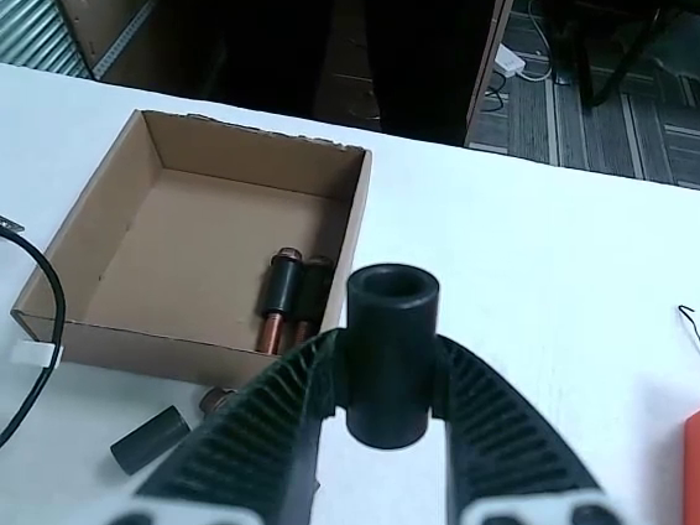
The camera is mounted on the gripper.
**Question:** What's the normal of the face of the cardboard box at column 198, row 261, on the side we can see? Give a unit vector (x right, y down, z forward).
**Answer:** x=0.03, y=-0.58, z=-0.82

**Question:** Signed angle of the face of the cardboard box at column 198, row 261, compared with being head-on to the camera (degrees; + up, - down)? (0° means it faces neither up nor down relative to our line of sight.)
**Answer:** 36

